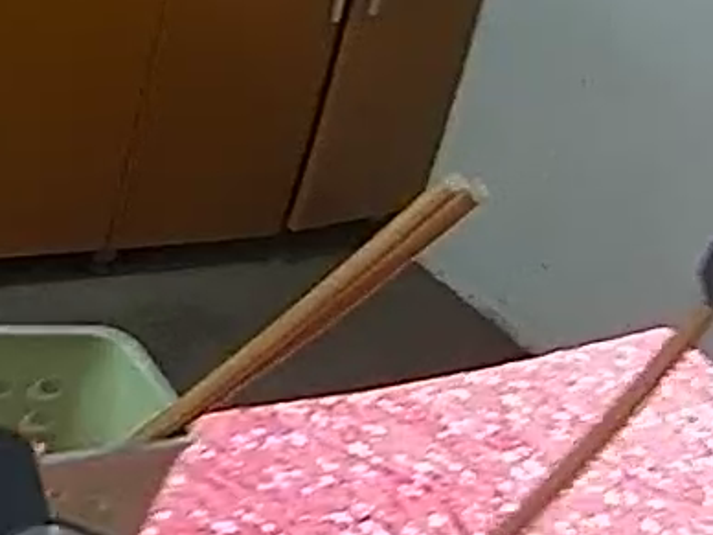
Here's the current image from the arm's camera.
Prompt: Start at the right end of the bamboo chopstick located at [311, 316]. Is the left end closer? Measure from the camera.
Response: No

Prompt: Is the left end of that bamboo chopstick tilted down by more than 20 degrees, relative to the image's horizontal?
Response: Yes

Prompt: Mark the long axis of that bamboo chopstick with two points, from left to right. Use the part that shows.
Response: [139, 443] and [474, 180]

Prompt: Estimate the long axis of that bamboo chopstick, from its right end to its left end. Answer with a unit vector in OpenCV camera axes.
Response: x=-0.74, y=0.58, z=0.33

